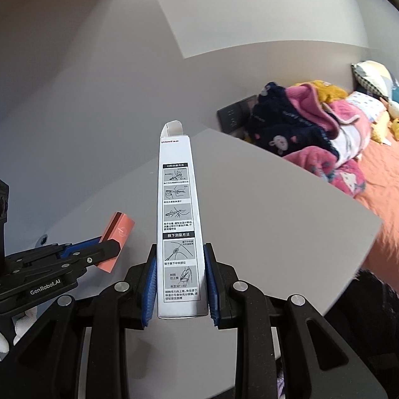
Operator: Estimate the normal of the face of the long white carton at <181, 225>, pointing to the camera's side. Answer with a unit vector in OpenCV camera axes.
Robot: [0.03, -0.58, -0.81]
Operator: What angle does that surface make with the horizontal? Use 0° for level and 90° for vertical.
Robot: 20°
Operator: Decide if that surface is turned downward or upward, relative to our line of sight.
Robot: Up
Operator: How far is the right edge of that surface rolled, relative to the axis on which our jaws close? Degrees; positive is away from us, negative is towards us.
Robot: -3
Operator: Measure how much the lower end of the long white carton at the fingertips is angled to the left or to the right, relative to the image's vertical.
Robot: 3° right
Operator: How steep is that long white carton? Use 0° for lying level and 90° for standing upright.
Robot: 11°
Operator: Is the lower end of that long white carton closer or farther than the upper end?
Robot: Closer
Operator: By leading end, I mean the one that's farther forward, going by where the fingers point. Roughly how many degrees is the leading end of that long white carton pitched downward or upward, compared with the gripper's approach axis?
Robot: 40° up
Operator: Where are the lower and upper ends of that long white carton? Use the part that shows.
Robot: <184, 318> and <174, 121>
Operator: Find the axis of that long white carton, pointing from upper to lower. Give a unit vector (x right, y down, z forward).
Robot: [0.10, 0.81, -0.57]
